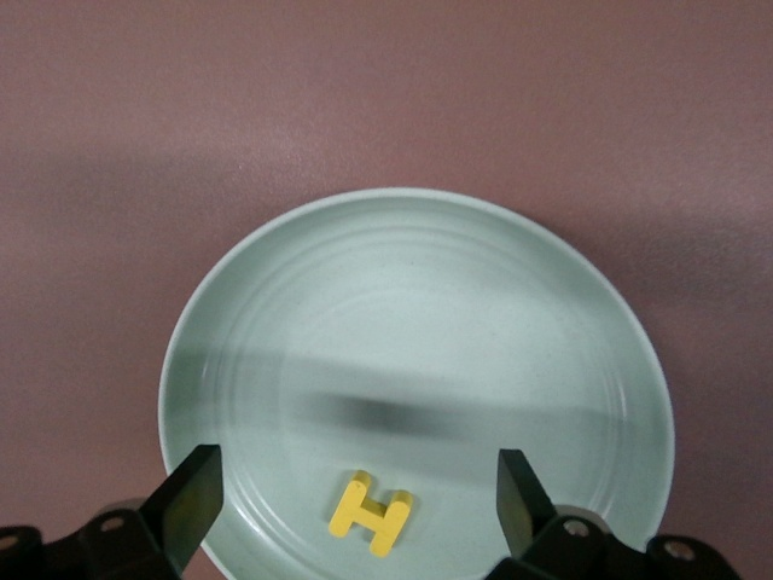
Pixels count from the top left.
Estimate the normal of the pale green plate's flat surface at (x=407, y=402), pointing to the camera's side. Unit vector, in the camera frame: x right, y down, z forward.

x=-0.15, y=0.19, z=-0.97

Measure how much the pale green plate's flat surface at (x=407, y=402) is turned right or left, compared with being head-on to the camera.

Left by 7°.

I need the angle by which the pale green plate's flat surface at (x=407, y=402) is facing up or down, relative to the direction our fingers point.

Down by 6°.

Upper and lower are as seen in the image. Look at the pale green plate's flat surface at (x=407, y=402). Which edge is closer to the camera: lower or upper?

Upper.

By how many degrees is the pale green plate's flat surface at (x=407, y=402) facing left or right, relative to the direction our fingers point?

Left by 8°.

